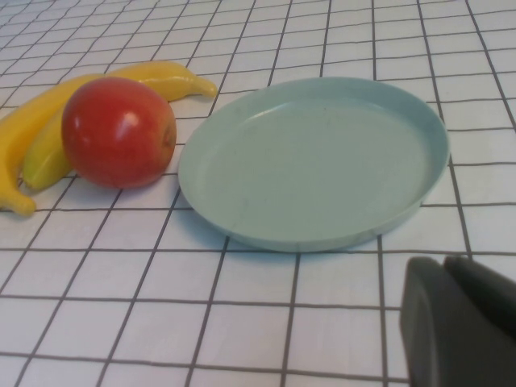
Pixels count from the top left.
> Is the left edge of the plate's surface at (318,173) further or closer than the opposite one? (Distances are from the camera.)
Further
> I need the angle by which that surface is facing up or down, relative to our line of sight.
50 degrees up
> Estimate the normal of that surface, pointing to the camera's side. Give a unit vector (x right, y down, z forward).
(-0.18, -0.74, -0.65)
